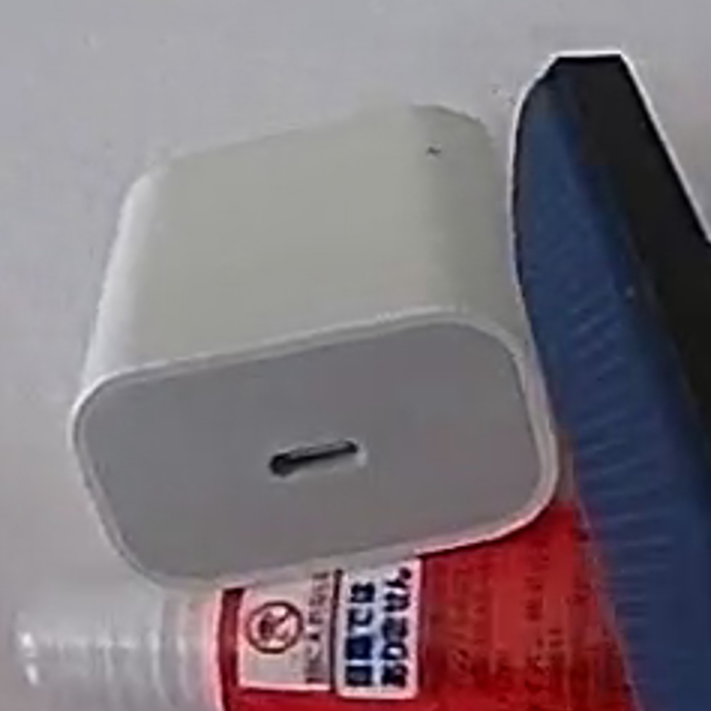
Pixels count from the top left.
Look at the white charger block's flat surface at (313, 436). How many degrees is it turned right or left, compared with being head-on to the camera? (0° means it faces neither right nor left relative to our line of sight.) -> left by 3°
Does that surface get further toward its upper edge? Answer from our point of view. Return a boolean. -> false
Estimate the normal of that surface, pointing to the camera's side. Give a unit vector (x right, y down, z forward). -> (-0.02, 0.58, -0.81)
